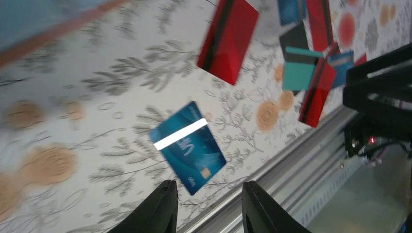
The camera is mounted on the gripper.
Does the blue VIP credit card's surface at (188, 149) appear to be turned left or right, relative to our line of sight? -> right
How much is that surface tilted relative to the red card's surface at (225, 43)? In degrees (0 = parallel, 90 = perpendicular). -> 0°
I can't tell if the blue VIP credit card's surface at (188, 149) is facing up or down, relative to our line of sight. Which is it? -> down
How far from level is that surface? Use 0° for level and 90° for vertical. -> 0°
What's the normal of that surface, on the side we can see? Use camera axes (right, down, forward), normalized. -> (0.54, 0.16, -0.83)
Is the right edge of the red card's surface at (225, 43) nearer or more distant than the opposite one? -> more distant
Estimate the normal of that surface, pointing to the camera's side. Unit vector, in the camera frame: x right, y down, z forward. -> (0.54, 0.16, -0.83)
